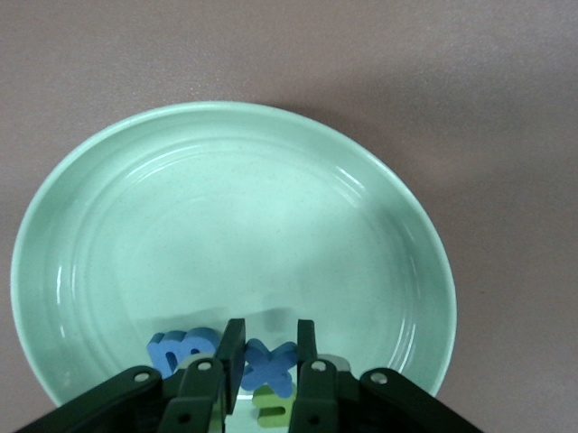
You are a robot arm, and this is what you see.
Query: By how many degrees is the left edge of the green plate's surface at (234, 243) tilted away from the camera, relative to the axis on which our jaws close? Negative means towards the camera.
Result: 3
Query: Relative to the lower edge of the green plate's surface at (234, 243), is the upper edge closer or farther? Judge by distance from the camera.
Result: closer
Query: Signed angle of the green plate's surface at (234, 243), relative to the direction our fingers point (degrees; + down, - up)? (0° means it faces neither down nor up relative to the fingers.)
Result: 12
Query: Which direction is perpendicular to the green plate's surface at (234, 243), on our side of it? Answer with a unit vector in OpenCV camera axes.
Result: (-0.05, 0.28, -0.96)
